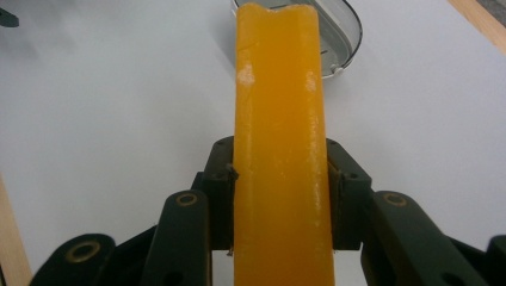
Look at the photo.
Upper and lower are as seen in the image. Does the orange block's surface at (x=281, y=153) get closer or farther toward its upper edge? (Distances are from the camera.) farther
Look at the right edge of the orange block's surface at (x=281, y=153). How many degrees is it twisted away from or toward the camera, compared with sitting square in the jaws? toward by 3°
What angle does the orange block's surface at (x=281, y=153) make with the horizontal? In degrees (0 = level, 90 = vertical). 7°
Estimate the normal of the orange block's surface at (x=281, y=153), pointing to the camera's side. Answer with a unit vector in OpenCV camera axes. (-0.04, -0.20, -0.98)
